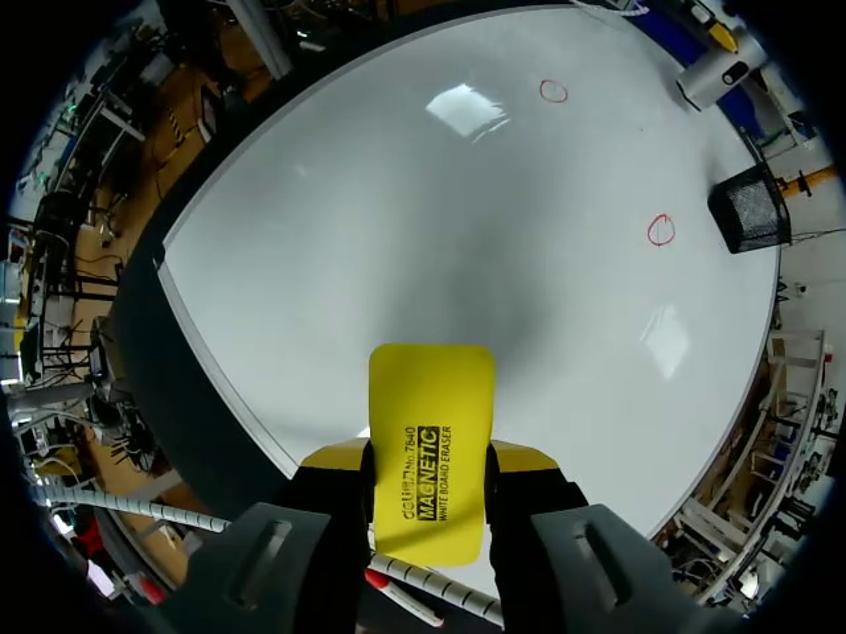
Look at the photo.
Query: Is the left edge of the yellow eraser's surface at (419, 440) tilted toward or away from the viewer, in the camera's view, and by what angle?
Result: away from the viewer by 2°
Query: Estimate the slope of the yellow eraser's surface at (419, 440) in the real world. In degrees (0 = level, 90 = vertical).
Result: 12°
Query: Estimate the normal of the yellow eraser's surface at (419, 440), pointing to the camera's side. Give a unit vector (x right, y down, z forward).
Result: (-0.02, -0.24, -0.97)
